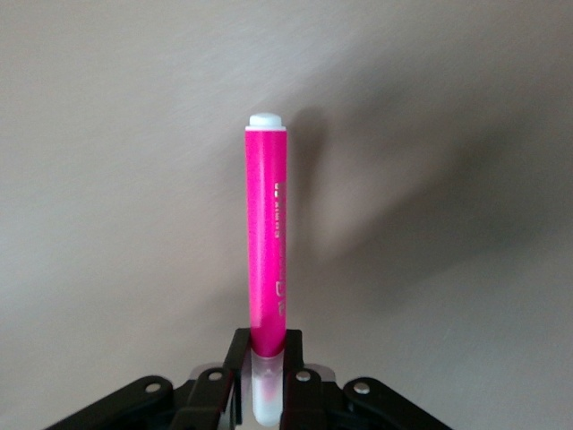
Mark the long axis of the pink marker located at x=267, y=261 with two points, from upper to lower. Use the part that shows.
x=267, y=113 and x=268, y=425
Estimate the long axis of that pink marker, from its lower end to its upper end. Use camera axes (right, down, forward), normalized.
x=0.01, y=-0.98, z=-0.21
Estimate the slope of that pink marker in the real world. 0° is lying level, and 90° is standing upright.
7 deg
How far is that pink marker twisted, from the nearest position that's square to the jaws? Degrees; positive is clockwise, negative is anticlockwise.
2
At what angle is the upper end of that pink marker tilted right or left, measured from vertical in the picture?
0 deg
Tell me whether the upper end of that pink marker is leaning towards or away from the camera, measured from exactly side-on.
towards
